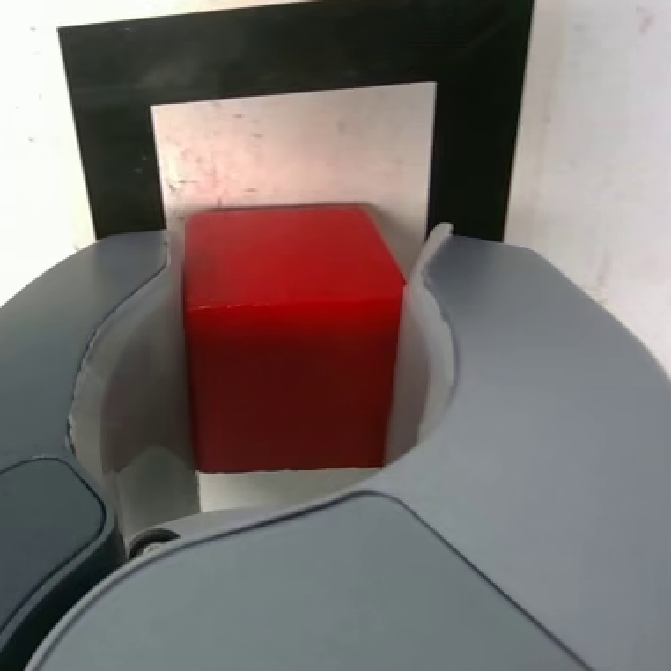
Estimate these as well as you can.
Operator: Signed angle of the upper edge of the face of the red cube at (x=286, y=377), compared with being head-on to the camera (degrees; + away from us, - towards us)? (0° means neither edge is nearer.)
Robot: -31
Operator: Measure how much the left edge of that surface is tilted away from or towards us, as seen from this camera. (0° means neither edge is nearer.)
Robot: 5 degrees towards
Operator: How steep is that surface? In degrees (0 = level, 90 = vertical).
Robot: 6 degrees
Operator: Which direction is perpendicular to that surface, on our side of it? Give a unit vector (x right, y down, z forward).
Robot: [0.14, 0.46, -0.88]
